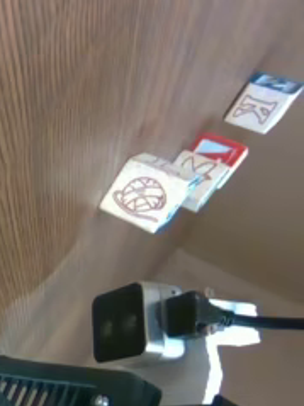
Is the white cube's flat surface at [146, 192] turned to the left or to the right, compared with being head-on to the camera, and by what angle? 9 deg to the left
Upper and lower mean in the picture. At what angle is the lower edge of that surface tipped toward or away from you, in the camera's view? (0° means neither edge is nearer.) 2 deg away from me
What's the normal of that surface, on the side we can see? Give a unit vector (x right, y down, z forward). x=-0.15, y=0.05, z=-0.99
